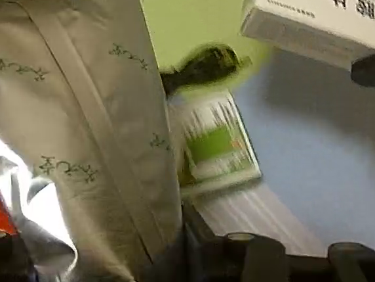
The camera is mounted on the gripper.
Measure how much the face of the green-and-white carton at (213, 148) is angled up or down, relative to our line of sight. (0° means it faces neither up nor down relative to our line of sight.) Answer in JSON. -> {"direction": "up", "degrees": 23}
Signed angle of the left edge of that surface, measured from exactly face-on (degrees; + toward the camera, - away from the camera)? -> 8
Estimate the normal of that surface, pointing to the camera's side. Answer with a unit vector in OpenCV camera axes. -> x=0.07, y=-0.40, z=-0.91
